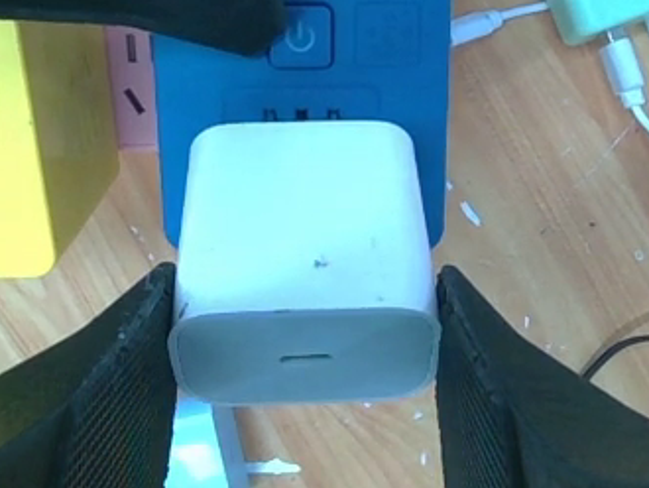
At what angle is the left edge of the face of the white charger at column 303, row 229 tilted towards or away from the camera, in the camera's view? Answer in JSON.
{"direction": "away", "degrees": 3}
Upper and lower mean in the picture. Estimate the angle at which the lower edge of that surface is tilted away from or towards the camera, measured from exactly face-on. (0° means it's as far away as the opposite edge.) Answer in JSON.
{"direction": "towards", "degrees": 42}
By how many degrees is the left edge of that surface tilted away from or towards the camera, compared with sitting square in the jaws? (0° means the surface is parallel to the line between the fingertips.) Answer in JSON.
{"direction": "none", "degrees": 0}
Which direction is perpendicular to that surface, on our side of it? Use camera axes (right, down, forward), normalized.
(-0.03, -0.65, -0.76)
